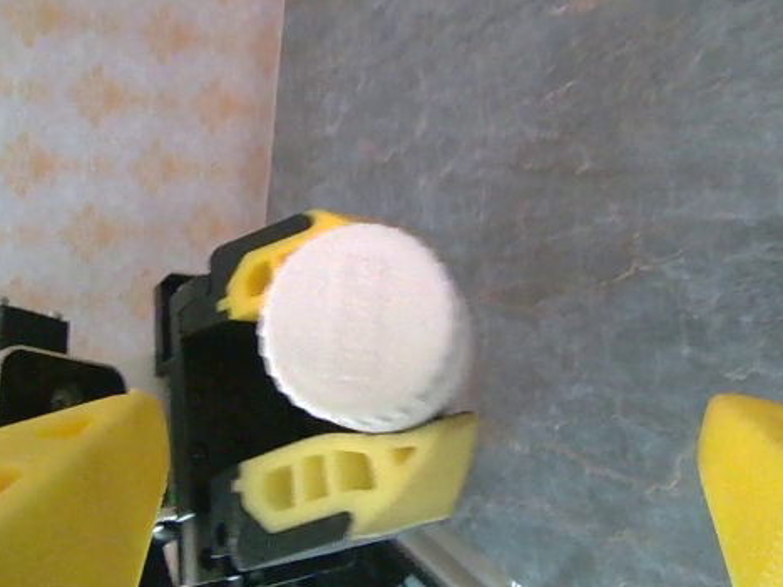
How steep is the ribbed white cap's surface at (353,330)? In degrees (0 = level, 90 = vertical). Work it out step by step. Normal (right, down, forward): (-0.13, -0.14, -0.98)
Up: (-0.79, 0.11, -0.61)
Result: 47°
